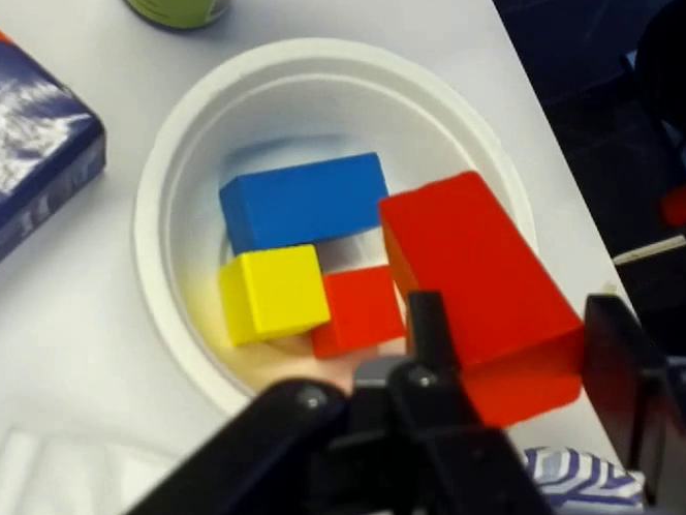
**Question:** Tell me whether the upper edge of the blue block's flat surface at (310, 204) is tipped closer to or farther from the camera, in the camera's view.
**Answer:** Farther from the camera

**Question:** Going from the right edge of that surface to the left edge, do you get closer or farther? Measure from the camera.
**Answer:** Closer

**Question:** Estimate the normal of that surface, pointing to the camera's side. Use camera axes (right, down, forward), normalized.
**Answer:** (0.35, -0.21, -0.91)

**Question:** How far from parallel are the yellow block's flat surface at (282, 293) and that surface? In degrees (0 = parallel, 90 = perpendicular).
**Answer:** 2 degrees

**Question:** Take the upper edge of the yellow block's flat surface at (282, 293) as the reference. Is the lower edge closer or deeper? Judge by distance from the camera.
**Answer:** Closer

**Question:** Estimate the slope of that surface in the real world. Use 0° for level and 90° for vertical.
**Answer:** 2 degrees

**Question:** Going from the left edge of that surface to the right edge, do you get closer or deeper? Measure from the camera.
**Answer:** Deeper

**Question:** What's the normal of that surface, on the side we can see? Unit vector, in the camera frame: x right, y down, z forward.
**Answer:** (0.32, -0.24, -0.92)

